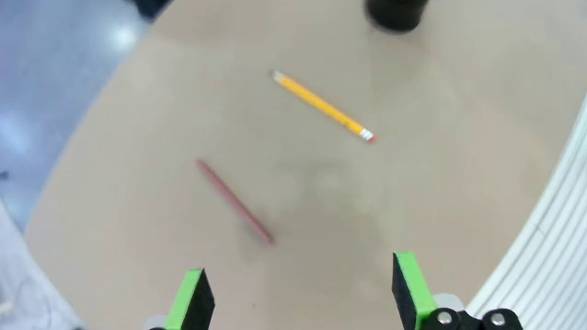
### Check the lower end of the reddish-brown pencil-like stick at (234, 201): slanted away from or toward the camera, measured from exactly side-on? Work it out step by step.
Ends: lower (273, 243); upper (197, 159)
Axis, upper to lower (right, down, forward): x=0.69, y=0.71, z=-0.15
Result: Toward the camera

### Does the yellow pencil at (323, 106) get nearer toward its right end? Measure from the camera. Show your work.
Ends: right (374, 140); left (270, 73)
Axis, left to right (right, down, forward): x=0.81, y=0.56, z=-0.15
Result: Yes

